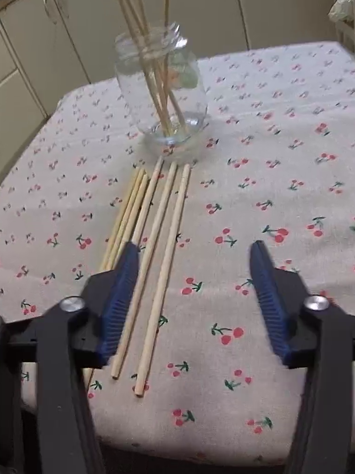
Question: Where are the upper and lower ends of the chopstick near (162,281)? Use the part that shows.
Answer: (188,164) and (138,396)

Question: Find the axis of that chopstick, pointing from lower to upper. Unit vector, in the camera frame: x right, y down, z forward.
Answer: [0.17, -0.81, 0.56]

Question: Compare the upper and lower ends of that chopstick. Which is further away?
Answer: Upper.

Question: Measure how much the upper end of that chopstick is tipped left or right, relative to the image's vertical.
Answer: Right by 12 degrees.

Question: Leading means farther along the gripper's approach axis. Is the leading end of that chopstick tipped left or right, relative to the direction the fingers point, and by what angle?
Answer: Right by 8 degrees.

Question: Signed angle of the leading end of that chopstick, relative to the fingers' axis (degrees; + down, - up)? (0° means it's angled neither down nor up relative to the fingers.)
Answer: -28

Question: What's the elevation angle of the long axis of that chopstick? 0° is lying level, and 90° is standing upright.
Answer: 1 degree.

